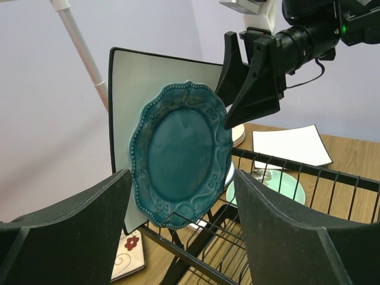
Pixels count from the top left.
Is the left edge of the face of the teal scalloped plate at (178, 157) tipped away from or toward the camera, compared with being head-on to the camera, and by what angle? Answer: 46° toward.
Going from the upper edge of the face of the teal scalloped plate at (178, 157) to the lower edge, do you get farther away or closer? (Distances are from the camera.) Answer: Farther away.
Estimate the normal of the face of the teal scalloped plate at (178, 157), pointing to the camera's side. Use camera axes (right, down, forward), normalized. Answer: x=0.74, y=0.13, z=-0.65
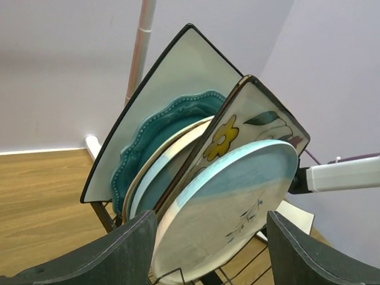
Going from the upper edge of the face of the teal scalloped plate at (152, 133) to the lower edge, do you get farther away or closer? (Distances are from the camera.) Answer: Farther away.
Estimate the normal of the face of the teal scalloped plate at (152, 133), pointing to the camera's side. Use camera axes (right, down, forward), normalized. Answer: x=0.59, y=0.46, z=-0.66
